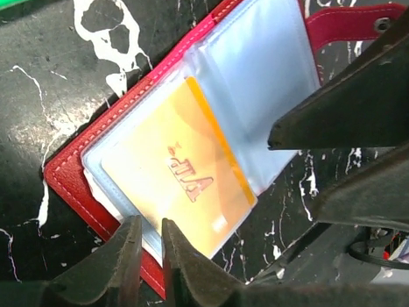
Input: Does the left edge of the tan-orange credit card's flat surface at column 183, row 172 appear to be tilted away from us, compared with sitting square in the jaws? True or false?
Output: False
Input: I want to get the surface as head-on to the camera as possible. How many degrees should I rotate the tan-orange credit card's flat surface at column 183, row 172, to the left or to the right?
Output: Turn it to the left by 40°
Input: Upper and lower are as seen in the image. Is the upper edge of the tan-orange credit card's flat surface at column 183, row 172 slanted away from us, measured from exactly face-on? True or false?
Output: False
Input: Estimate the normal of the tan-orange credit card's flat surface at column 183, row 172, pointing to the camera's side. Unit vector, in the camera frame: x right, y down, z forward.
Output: x=0.67, y=0.19, z=-0.71
